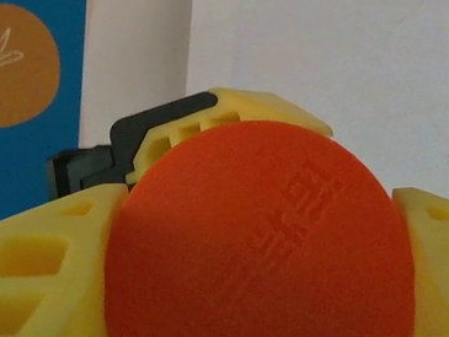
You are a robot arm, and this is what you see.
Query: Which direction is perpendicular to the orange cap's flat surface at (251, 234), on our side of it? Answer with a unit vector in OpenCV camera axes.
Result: [-0.05, -0.26, -0.97]
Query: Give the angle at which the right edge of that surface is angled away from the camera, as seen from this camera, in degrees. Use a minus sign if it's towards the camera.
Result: 0
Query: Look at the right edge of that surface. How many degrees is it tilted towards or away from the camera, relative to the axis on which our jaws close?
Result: 1° away.
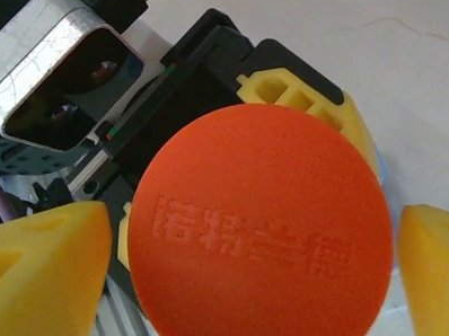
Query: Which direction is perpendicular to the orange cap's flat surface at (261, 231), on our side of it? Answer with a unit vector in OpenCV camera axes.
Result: [-0.08, -0.05, -1.00]
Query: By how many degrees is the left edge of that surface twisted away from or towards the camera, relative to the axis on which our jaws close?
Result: 1° away.
